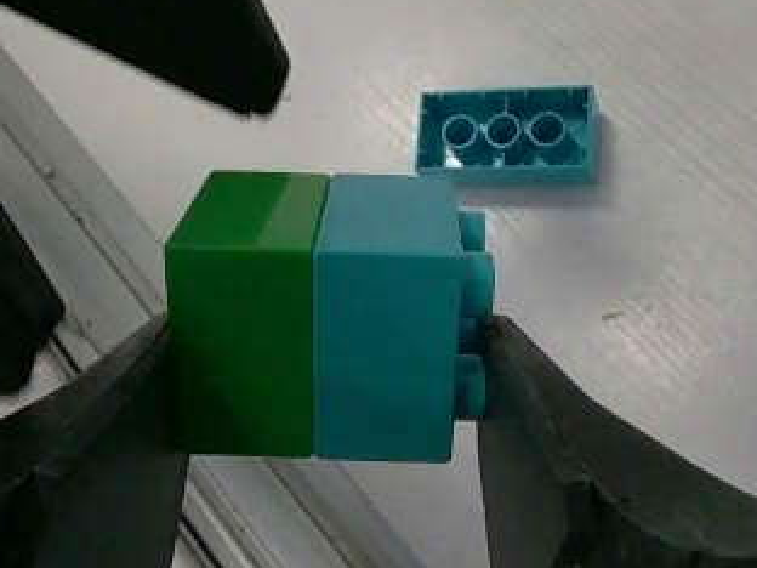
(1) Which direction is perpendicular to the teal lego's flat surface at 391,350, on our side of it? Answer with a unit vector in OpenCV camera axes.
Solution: (-0.07, 0.37, -0.93)
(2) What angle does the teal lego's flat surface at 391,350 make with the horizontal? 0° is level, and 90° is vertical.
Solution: 36°
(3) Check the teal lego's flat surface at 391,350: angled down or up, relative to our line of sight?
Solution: Down
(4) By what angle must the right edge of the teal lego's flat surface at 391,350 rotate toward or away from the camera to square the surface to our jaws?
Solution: Turn it away from the camera by 4°
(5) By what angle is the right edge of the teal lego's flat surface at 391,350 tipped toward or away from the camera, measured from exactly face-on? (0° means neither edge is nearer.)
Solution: Toward the camera by 4°
